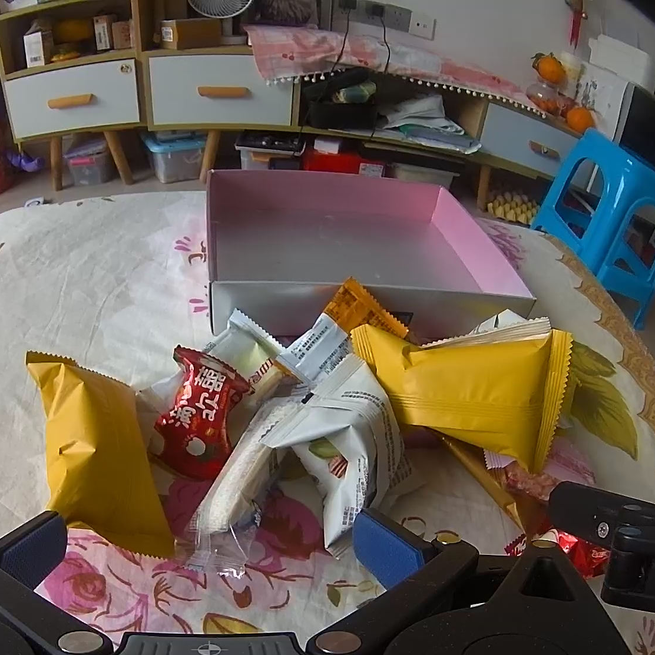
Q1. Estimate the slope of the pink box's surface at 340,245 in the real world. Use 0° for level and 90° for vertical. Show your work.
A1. Normal (right, down, forward): (0.17, -0.72, -0.67)
Up: (0.15, -0.74, -0.65)
Result: 2°

